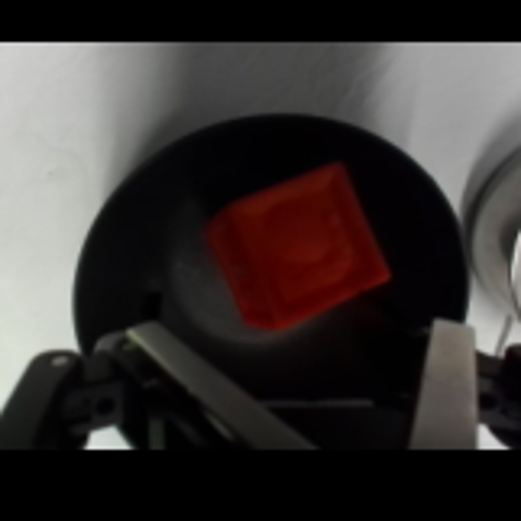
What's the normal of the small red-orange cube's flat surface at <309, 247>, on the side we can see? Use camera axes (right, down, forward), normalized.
(0.26, 0.10, -0.96)
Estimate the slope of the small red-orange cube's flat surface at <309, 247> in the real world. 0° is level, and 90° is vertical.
12°
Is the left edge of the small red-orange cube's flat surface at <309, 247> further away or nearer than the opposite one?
nearer
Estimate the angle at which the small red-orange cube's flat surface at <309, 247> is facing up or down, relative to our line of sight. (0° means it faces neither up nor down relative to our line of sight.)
down by 4°
